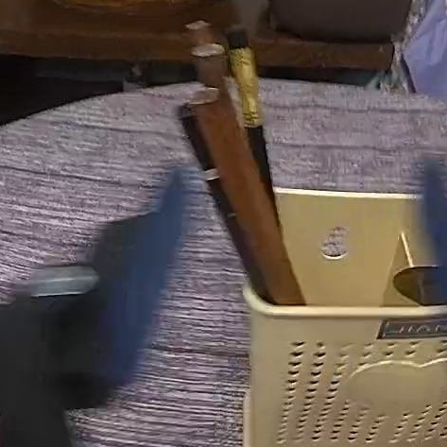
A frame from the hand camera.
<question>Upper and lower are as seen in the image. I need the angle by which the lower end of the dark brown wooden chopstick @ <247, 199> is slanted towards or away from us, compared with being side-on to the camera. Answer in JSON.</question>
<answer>{"direction": "away", "degrees": 40}</answer>
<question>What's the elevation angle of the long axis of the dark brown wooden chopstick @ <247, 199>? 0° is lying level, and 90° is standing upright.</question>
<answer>71°</answer>
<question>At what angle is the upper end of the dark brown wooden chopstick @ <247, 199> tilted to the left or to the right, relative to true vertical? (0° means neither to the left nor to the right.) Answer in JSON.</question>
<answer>{"direction": "left", "degrees": 19}</answer>
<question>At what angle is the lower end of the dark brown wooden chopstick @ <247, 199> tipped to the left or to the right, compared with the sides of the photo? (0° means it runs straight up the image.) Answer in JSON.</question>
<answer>{"direction": "right", "degrees": 21}</answer>
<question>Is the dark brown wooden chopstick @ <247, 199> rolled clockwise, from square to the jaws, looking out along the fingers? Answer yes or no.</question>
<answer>No</answer>
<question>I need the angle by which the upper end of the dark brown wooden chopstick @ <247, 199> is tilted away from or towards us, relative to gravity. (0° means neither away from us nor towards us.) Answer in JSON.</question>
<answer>{"direction": "towards", "degrees": 3}</answer>
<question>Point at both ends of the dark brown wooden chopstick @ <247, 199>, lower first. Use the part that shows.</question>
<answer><291, 307> and <206, 88></answer>
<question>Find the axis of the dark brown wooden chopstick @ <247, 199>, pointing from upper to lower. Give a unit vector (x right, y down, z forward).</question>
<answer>x=0.30, y=0.71, z=0.64</answer>
